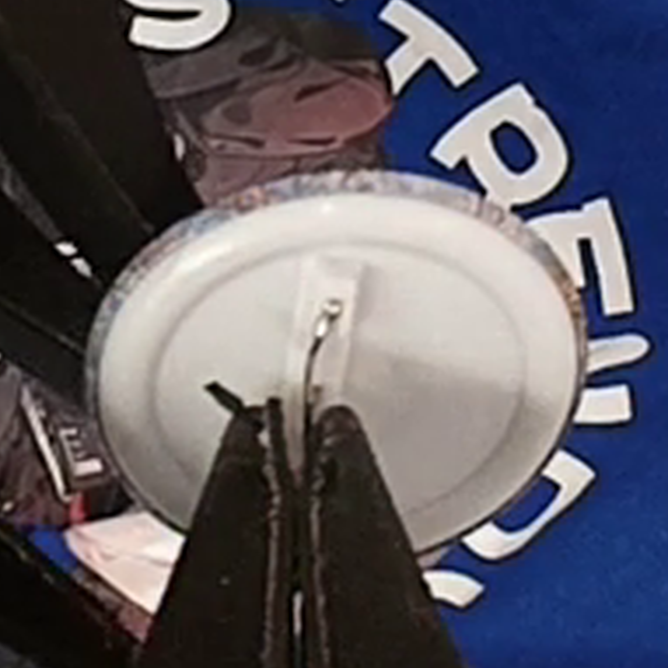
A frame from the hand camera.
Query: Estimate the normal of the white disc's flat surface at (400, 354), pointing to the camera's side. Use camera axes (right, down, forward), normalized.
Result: [0.09, 0.55, -0.83]
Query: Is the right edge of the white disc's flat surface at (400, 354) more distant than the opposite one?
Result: Yes.
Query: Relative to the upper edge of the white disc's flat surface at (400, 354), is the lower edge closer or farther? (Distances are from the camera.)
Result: Farther.
